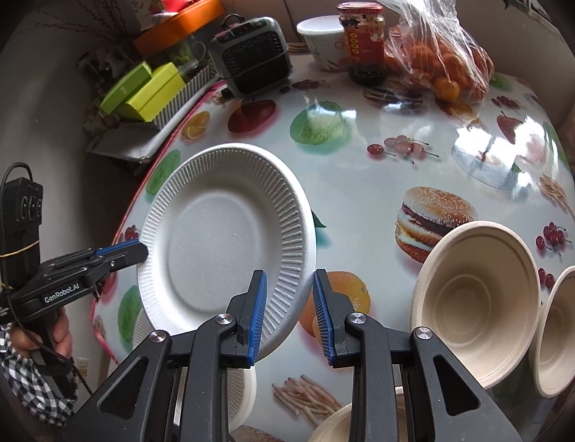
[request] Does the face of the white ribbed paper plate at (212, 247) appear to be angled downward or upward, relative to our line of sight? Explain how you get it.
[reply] Normal (right, down, forward): [-0.35, -0.26, -0.90]
Result: up
